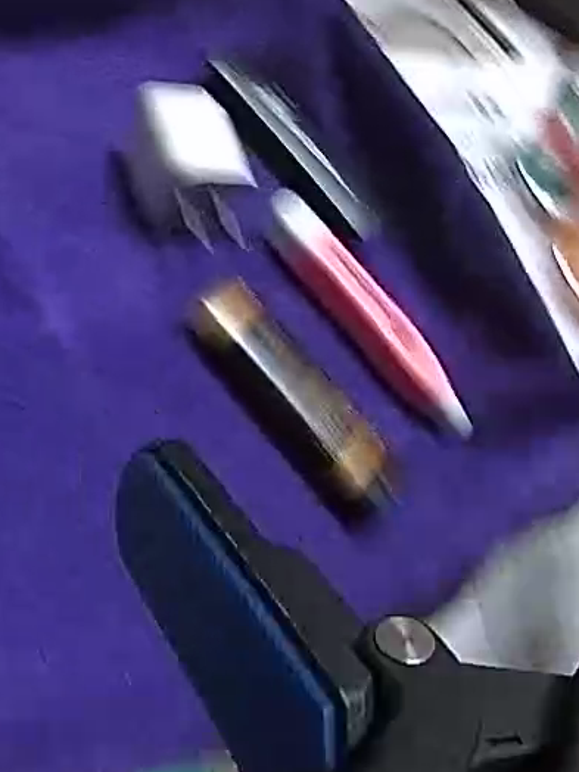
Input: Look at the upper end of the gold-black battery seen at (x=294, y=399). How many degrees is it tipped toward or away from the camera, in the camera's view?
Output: 7° toward the camera
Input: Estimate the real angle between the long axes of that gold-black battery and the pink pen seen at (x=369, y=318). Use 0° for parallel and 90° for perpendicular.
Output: 1°
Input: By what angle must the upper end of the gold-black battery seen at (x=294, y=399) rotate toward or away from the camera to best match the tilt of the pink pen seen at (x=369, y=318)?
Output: Turn it 1° away from the camera
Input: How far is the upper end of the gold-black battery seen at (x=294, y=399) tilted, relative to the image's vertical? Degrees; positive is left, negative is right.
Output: 40
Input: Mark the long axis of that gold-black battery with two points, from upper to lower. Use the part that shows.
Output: (x=204, y=294) and (x=380, y=506)
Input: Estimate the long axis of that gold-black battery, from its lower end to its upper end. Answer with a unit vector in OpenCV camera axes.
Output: x=-0.67, y=-0.74, z=-0.11
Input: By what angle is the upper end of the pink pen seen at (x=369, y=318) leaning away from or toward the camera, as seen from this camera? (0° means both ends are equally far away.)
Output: 6° toward the camera
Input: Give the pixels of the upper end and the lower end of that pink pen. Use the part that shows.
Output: (x=265, y=204) and (x=466, y=436)
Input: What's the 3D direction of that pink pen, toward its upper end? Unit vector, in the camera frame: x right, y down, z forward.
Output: x=-0.67, y=-0.73, z=-0.09
